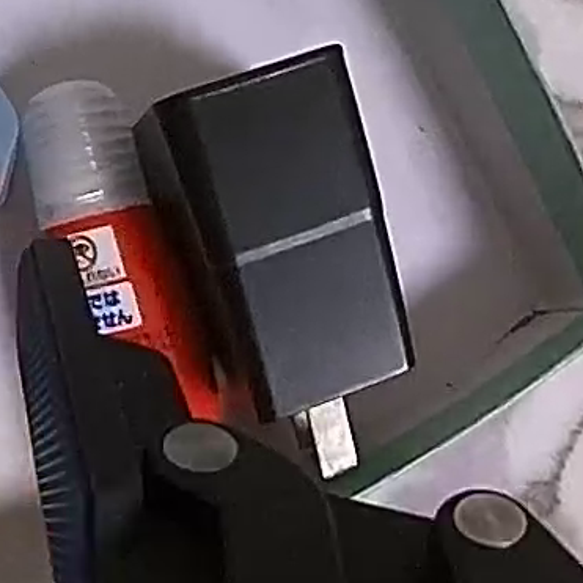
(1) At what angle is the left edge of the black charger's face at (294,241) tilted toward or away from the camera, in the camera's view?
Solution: Toward by 15 degrees
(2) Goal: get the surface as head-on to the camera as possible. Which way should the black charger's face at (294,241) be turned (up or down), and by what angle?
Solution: Turn it up by 3 degrees
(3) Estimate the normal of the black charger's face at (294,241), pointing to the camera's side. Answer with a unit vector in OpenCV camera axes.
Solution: (0.25, 0.10, -0.96)
